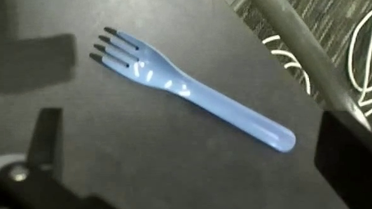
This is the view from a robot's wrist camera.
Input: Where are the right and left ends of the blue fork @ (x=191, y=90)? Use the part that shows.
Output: (x=294, y=146) and (x=97, y=39)
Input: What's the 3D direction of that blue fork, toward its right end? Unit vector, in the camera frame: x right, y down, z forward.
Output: [0.78, 0.42, 0.45]
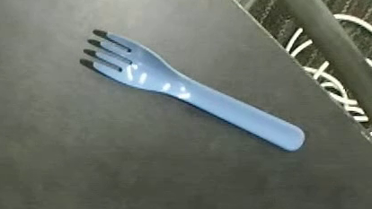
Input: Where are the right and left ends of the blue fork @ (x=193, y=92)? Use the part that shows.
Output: (x=302, y=145) and (x=87, y=41)
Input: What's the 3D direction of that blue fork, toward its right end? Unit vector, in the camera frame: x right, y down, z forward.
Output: [0.82, 0.39, 0.42]
